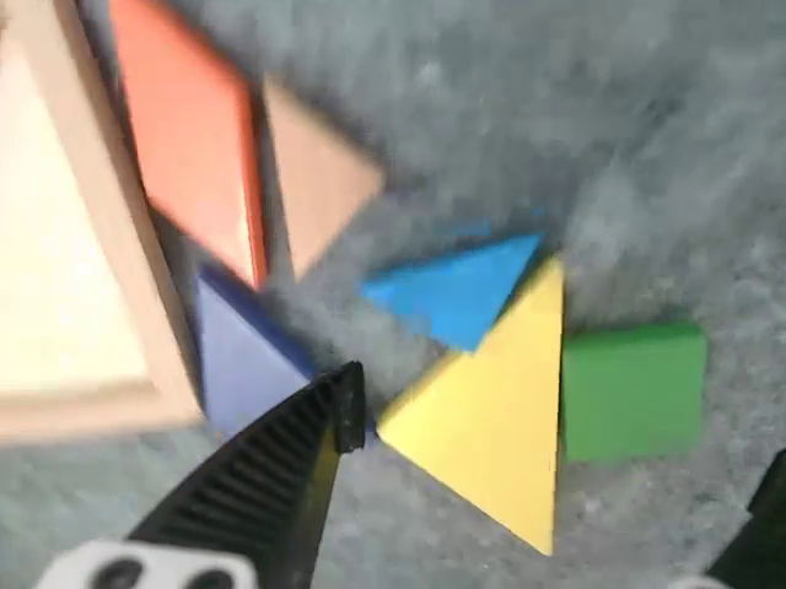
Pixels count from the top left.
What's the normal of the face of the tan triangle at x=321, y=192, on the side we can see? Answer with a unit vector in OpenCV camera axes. (0.00, 0.47, -0.88)
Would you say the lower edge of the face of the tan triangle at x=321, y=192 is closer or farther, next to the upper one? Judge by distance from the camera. Farther.
